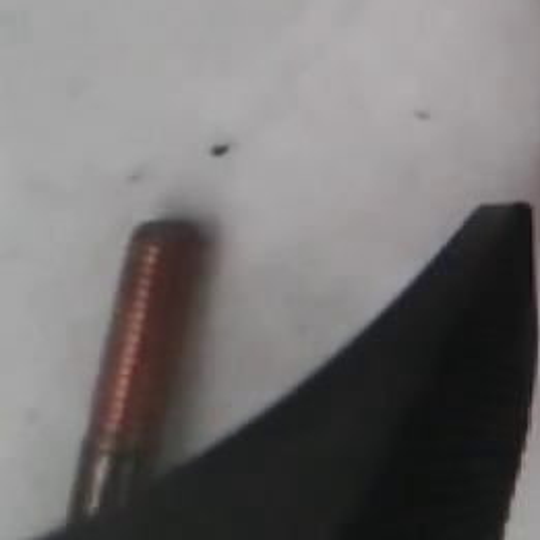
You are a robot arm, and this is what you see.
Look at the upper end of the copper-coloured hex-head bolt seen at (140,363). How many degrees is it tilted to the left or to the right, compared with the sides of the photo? 15° to the right.
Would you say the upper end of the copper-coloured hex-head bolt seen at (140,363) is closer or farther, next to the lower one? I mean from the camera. Closer.
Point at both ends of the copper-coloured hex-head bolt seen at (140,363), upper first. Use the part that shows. (178,219) and (100,522)
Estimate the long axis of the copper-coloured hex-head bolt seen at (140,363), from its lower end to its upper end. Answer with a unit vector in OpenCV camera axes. [0.19, -0.94, -0.27]
